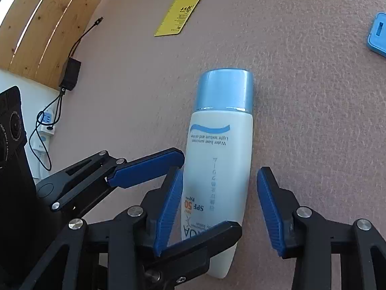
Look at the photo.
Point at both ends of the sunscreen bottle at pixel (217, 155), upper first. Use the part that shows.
(227, 67) and (208, 243)
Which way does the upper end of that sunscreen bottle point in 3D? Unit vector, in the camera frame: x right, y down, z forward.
(0.12, -0.99, 0.02)
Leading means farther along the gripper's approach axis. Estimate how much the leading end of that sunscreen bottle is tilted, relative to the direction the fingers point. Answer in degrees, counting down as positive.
-66
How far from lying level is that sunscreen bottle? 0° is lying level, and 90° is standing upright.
3°.
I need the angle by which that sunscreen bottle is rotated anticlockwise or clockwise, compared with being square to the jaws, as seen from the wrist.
6° clockwise.
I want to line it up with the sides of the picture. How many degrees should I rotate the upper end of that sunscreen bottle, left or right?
Turn it 6° left.
